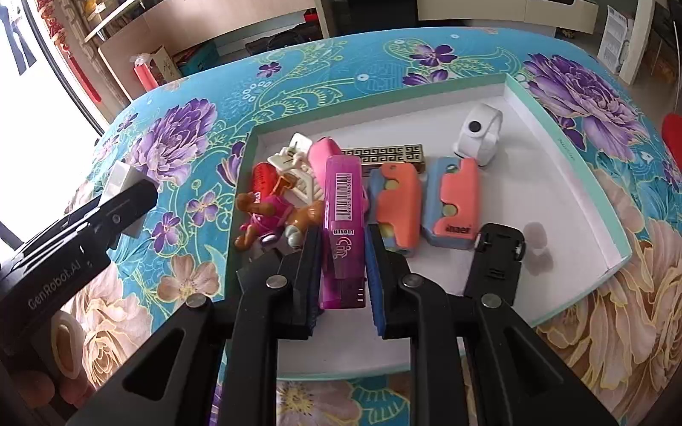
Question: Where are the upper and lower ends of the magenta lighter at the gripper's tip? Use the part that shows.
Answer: x=343, y=154 and x=342, y=309

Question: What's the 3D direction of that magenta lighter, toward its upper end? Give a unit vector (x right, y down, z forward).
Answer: (0.01, -0.94, 0.34)

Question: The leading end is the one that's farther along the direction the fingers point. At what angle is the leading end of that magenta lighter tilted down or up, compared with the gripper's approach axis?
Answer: Up by 45°

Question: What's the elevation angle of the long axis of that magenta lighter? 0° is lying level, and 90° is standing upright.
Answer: 8°

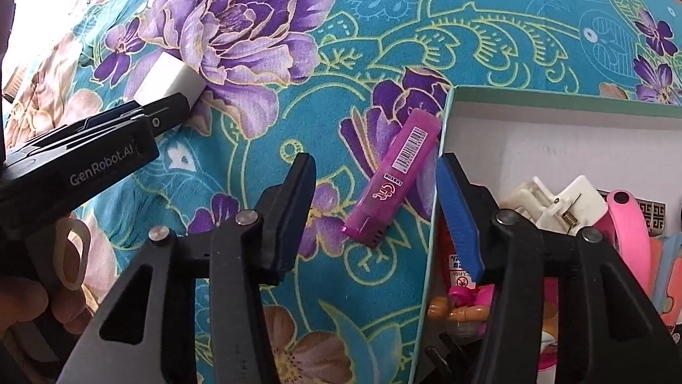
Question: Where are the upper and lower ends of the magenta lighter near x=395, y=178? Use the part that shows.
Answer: x=429, y=113 and x=358, y=242

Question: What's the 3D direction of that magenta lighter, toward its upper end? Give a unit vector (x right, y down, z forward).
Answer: (0.52, -0.85, 0.13)

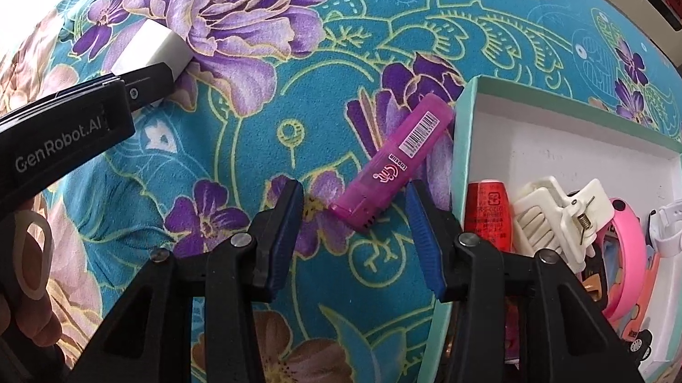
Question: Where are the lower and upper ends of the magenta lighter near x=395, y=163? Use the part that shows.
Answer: x=344, y=223 and x=443, y=100

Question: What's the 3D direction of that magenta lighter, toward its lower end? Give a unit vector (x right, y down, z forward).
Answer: (-0.66, 0.74, -0.14)

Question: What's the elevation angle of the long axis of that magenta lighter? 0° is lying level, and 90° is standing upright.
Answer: 1°

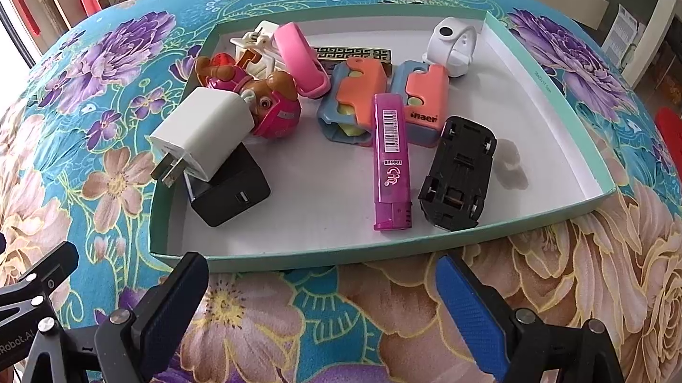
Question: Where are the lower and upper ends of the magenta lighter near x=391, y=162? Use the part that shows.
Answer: x=392, y=231 and x=388, y=93

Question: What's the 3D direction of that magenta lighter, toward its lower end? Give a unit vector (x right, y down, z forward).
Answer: (-0.03, 0.98, -0.20)

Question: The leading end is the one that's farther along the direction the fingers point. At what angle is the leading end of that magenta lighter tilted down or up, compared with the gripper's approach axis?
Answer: Up by 61°

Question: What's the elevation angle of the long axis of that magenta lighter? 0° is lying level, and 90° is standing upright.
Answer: 17°

